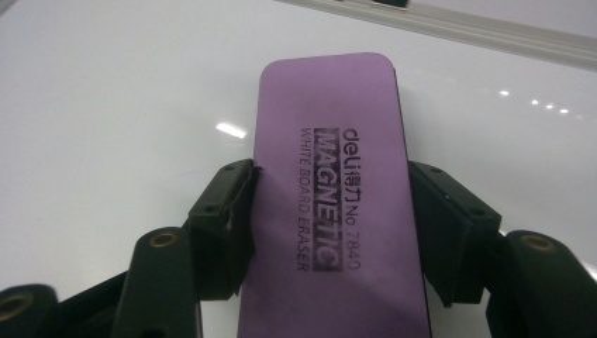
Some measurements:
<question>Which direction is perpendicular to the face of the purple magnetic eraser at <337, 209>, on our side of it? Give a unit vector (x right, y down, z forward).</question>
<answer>x=-0.12, y=-0.36, z=-0.92</answer>
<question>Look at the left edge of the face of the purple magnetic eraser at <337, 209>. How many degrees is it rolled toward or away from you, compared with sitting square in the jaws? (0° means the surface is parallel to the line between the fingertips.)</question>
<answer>Away from me by 7°.</answer>
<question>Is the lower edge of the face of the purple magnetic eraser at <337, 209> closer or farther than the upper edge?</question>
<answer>Closer.</answer>
